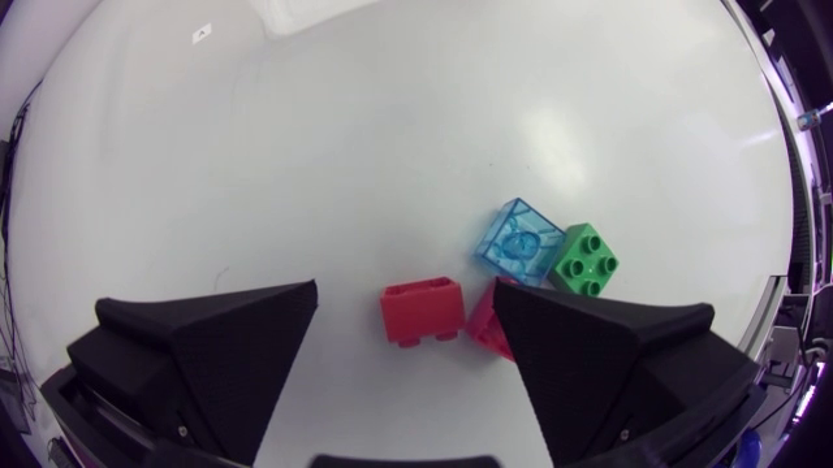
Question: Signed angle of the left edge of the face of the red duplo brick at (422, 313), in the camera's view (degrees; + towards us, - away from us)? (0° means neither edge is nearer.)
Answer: 5

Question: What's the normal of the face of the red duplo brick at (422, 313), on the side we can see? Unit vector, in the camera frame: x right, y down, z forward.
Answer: (0.06, -0.05, -1.00)

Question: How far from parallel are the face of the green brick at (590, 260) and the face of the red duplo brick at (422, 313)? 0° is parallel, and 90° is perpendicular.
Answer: 1 deg

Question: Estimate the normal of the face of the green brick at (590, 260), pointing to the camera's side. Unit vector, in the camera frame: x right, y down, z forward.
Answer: (0.04, -0.04, -1.00)

